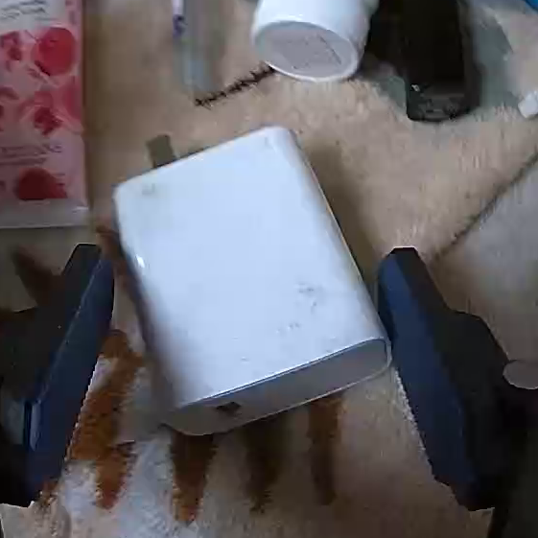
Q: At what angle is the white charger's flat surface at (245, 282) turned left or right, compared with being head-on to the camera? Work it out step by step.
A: Normal (right, down, forward): x=-0.19, y=-0.37, z=-0.91
Result: left by 14 degrees
